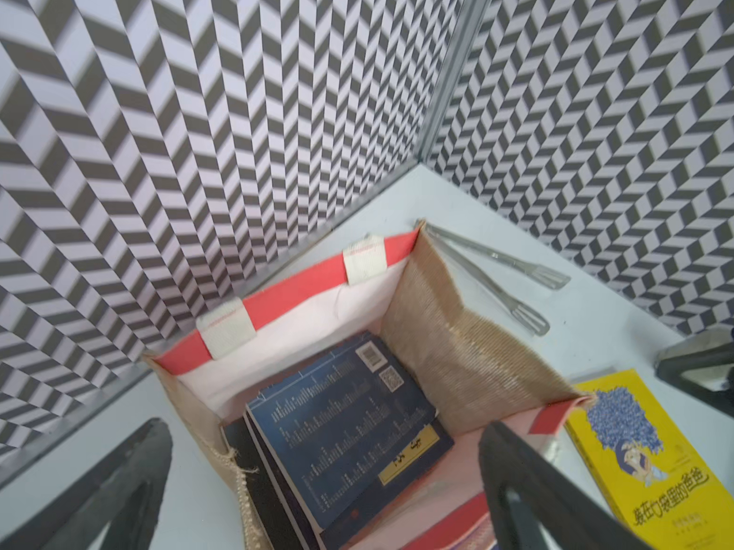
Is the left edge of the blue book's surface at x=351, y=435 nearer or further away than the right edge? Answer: nearer
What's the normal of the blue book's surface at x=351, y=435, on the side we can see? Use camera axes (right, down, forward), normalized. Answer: x=0.27, y=-0.59, z=-0.76
